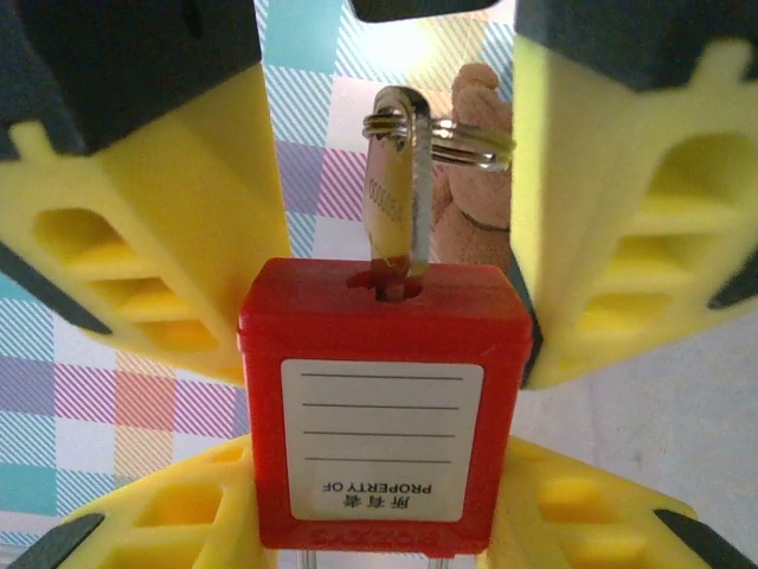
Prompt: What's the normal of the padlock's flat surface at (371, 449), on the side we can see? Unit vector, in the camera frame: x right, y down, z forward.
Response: (0.02, 0.40, -0.92)

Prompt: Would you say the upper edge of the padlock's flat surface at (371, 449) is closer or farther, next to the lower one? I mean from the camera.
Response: closer

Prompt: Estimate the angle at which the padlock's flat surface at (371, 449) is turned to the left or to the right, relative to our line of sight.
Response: 0°

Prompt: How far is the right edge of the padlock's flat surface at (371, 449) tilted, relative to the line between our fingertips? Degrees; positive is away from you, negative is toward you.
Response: 0

